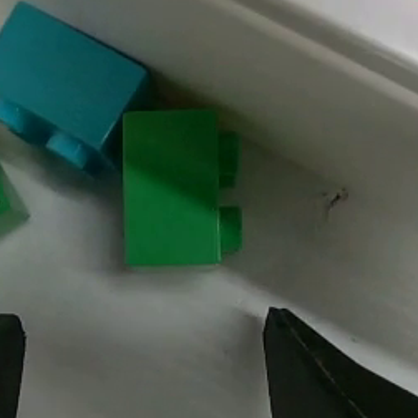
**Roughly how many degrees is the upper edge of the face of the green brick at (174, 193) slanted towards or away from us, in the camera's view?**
away by 9°

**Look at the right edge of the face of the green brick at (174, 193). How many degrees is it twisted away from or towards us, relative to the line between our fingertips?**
towards by 3°

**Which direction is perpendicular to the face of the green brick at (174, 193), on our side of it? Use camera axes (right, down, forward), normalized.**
(0.01, -0.13, -0.99)

